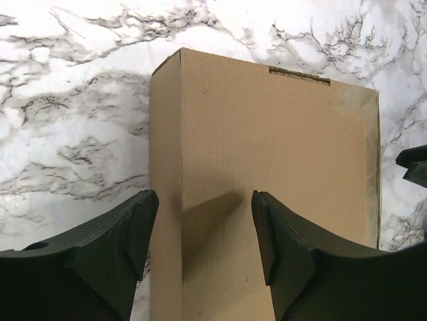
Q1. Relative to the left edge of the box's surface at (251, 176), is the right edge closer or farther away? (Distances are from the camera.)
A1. farther away

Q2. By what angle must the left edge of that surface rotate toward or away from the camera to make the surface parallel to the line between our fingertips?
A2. turn it away from the camera by 29 degrees

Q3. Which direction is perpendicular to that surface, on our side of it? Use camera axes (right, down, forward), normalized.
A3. (0.48, -0.01, -0.88)

